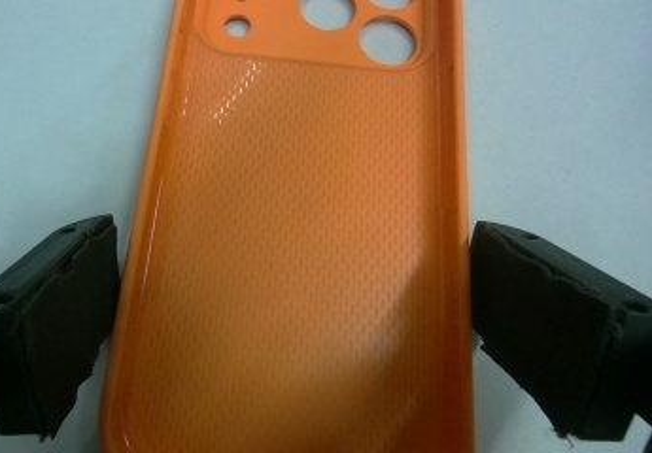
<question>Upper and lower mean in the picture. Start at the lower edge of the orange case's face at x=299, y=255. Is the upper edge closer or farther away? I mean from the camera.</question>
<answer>Farther away</answer>
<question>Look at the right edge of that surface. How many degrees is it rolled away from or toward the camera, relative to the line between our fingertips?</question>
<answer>0 degrees</answer>
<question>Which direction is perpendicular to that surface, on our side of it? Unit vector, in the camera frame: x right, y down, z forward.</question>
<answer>[0.17, -0.25, -0.95]</answer>
